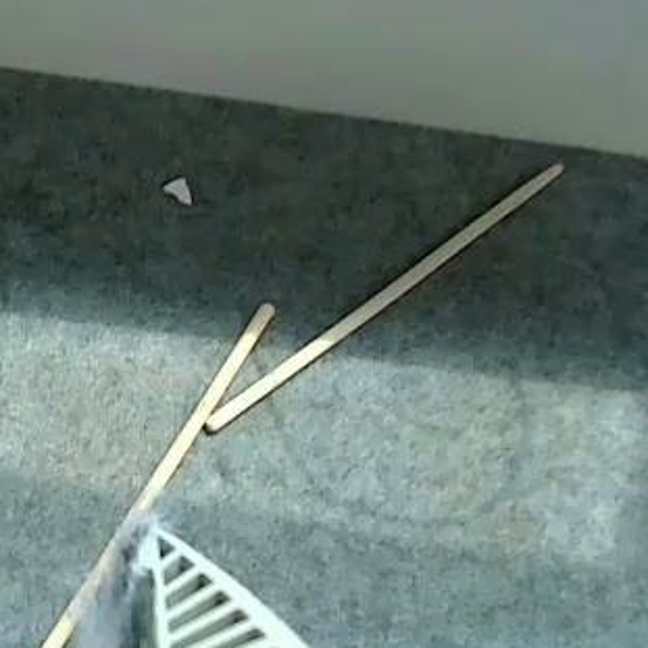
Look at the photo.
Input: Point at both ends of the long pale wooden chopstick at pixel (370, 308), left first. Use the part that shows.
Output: (206, 429) and (562, 165)
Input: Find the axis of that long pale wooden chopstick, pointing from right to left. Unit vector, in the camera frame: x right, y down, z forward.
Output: (-0.65, 0.50, -0.57)
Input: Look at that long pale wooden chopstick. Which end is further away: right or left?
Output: The right end.
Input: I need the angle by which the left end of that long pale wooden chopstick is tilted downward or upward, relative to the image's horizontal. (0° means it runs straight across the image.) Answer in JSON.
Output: {"direction": "down", "degrees": 37}
